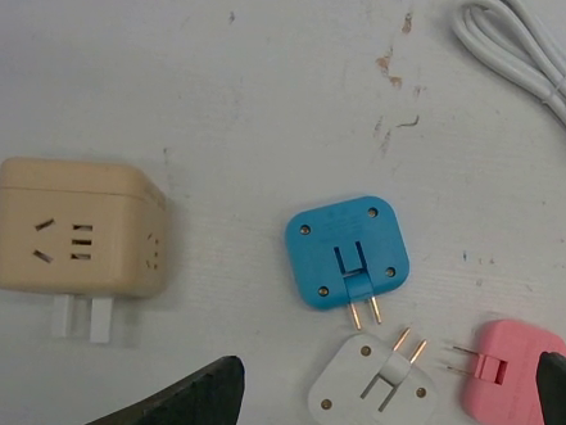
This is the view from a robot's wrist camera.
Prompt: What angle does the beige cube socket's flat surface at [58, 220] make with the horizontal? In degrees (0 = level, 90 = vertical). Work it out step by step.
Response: Normal (right, down, forward): x=0.01, y=-0.20, z=-0.98
Up: x=-0.01, y=-0.21, z=-0.98
Result: 2°

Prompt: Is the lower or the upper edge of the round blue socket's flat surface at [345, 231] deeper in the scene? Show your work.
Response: Normal (right, down, forward): x=-0.01, y=-0.19, z=-0.98
Result: The upper edge

